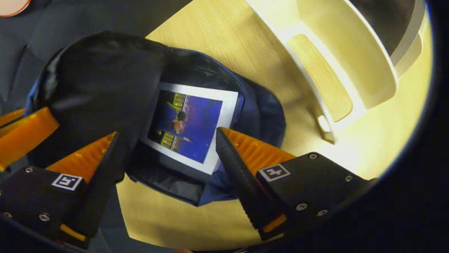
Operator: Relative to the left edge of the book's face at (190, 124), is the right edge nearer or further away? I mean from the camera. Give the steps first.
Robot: Normal (right, down, forward): [-0.40, 0.00, -0.92]
Result: Nearer.
